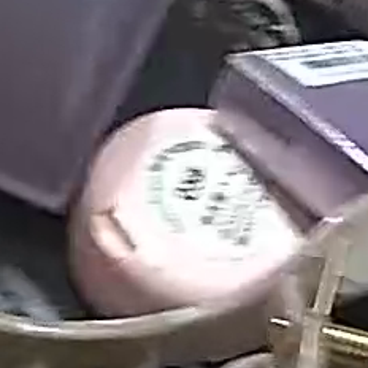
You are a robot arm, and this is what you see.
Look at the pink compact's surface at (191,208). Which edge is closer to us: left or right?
left
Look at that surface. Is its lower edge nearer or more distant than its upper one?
nearer
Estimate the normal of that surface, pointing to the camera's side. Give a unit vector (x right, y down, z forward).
x=0.23, y=-0.59, z=-0.77
